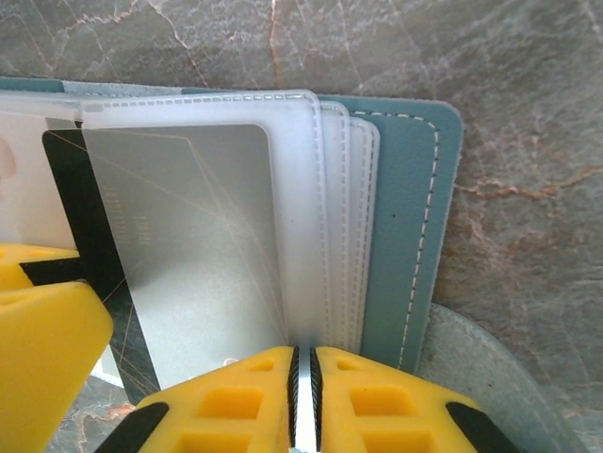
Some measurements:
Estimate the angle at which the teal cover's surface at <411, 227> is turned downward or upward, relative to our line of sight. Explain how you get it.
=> Normal (right, down, forward): [-0.27, 0.36, -0.89]
Result: 21 degrees down
